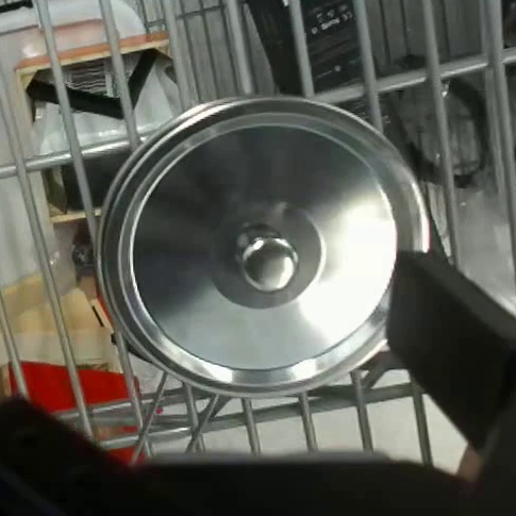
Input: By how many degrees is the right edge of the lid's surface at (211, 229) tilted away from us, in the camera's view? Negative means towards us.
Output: 5
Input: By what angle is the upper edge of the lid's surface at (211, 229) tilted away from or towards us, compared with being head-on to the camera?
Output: Towards by 16°
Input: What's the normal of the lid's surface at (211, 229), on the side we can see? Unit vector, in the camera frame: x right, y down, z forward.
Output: [0.14, 0.32, -0.94]
